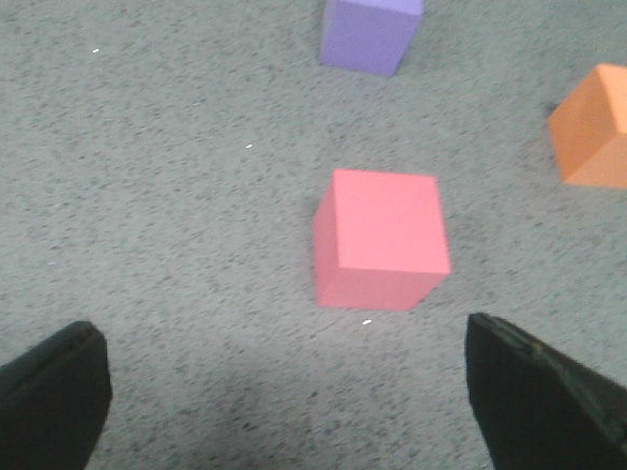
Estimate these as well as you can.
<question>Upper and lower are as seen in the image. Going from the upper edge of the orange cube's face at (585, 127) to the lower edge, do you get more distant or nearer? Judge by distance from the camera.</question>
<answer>Nearer</answer>
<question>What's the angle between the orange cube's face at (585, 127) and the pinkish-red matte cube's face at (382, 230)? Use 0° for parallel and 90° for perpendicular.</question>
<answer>89°</answer>
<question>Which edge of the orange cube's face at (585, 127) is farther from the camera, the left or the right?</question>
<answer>Left</answer>
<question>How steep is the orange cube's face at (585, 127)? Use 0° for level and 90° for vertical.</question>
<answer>88°</answer>
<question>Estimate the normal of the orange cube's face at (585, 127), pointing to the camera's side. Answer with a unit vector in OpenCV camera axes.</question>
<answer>x=-0.98, y=-0.08, z=-0.16</answer>
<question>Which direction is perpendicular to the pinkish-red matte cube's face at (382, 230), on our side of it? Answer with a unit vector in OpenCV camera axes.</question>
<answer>x=0.20, y=-0.45, z=-0.87</answer>
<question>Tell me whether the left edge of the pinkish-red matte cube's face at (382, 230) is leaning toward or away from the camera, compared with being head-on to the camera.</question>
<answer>Toward</answer>
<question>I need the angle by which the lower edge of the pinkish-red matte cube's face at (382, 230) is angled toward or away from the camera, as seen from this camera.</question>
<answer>29° toward</answer>
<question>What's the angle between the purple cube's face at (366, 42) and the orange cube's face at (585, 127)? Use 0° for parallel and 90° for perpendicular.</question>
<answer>87°</answer>
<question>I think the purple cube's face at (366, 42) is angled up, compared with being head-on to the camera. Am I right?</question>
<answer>No</answer>
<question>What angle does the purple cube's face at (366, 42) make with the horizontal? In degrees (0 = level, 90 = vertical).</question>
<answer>89°</answer>
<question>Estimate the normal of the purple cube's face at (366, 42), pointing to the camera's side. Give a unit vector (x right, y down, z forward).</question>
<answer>x=-0.05, y=0.88, z=-0.47</answer>
